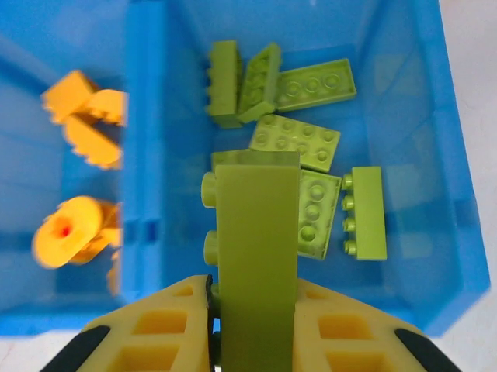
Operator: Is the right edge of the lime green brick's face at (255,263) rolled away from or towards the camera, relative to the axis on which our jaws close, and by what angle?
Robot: Towards by 3 deg
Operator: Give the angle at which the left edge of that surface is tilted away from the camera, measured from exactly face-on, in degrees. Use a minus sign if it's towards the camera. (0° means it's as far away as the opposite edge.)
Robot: 2
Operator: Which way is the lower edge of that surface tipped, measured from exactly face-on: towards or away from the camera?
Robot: Away
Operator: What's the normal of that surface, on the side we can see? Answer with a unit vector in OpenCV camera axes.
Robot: x=-0.05, y=0.22, z=-0.97
